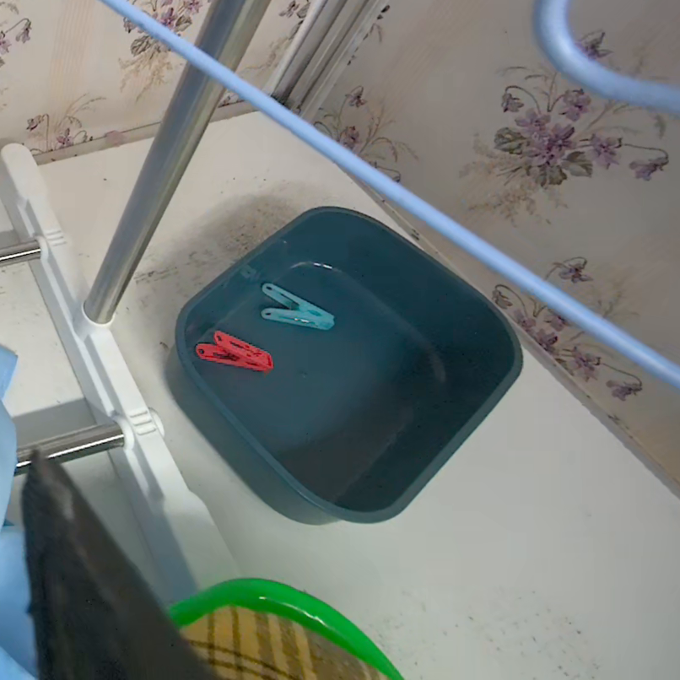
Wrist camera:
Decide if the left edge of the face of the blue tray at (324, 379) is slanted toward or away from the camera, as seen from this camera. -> Toward.
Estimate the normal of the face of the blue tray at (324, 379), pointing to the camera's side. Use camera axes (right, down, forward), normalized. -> x=0.50, y=-0.44, z=-0.75
